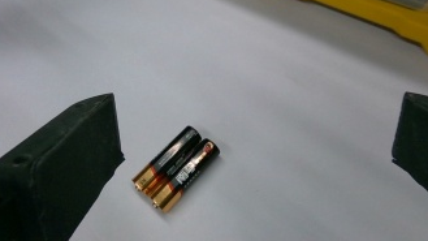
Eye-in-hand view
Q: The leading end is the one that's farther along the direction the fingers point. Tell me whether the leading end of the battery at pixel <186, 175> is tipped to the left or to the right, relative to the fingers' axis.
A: Right.
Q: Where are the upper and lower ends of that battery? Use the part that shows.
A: <213, 143> and <157, 209>
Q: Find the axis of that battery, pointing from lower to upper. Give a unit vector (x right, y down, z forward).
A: x=0.64, y=-0.72, z=0.26
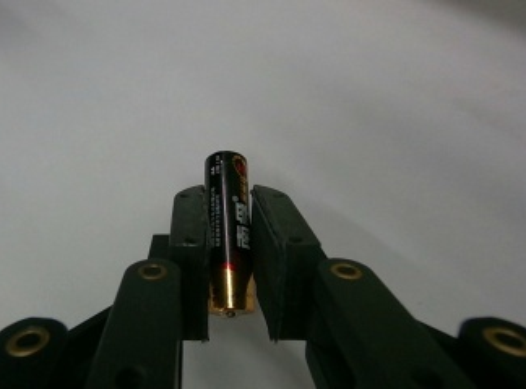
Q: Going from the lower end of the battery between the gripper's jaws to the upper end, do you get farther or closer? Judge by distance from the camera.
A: Farther.
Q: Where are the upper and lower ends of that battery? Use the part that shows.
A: <225, 151> and <233, 316>
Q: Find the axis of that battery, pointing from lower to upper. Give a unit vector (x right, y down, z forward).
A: x=-0.09, y=-0.90, z=0.43
